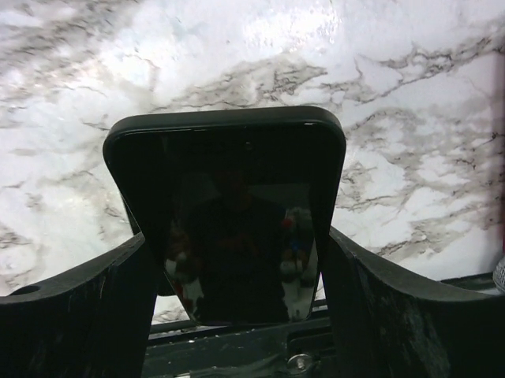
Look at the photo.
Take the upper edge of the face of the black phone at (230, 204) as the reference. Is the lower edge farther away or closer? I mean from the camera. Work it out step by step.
Normal (right, down, forward): (0.02, 0.70, -0.71)
Result: farther away
